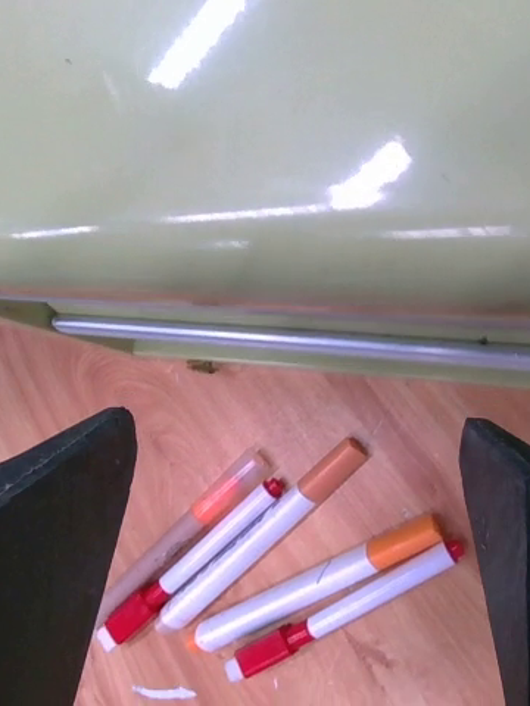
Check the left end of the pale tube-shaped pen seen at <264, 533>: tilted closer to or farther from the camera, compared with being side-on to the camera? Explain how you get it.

Ends: left <159, 631>; right <360, 444>
Axis, right to left (right, down, forward): x=-0.70, y=0.69, z=0.17
Result: farther

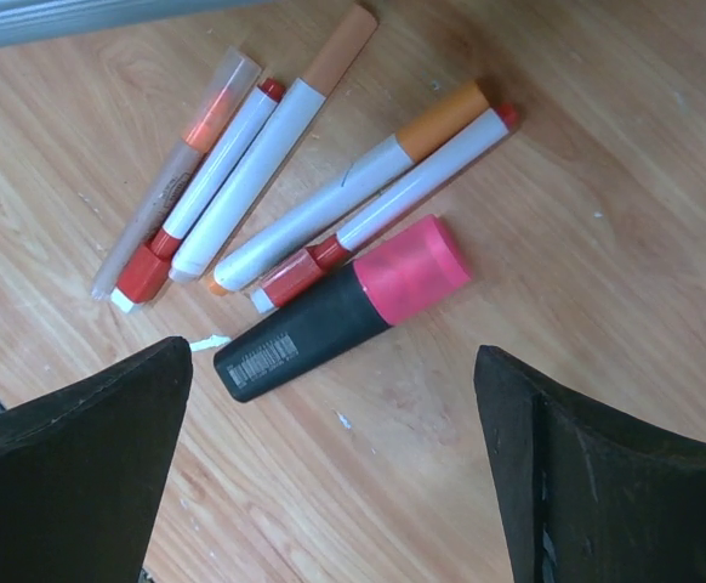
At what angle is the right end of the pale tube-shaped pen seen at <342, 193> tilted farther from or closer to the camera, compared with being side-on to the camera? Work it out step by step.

Ends: right <481, 91>; left <211, 290>
Axis, left to right (right, down, forward): x=0.79, y=-0.52, z=-0.31
Result: closer by 15°

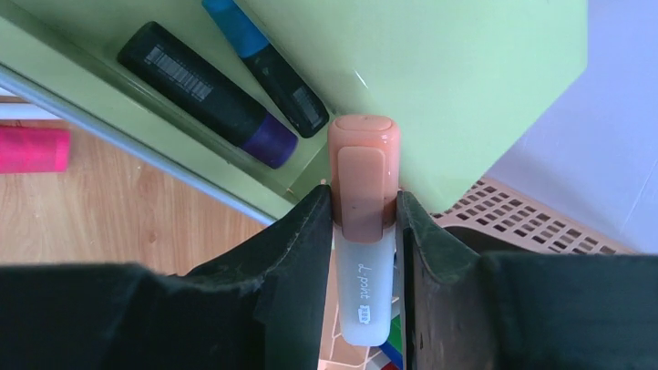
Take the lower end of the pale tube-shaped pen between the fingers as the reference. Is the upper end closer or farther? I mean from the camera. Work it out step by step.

Ends: upper <367, 115>; lower <362, 345>
Axis, lower to upper (right, down, forward): x=-0.03, y=-0.82, z=-0.57
Result: closer

